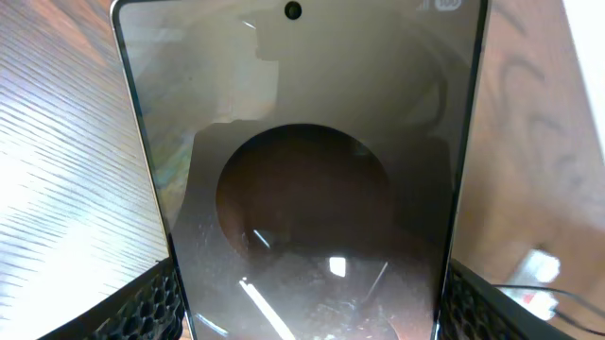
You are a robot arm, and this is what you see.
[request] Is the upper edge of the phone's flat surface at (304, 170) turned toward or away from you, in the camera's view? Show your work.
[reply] Normal (right, down, forward): x=-0.02, y=0.39, z=-0.92
Result: Toward
